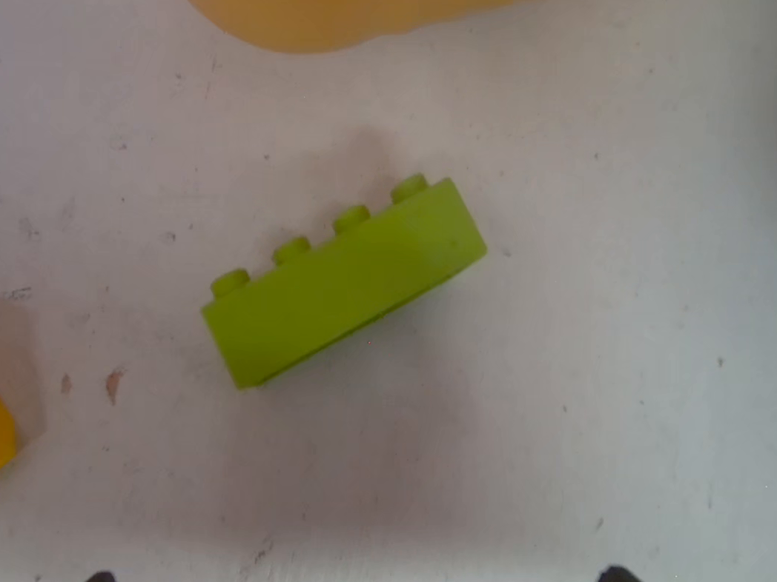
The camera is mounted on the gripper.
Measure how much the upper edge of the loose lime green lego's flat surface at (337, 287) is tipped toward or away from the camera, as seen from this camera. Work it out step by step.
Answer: Normal (right, down, forward): [0.14, -0.15, -0.98]
Result: 9° away.
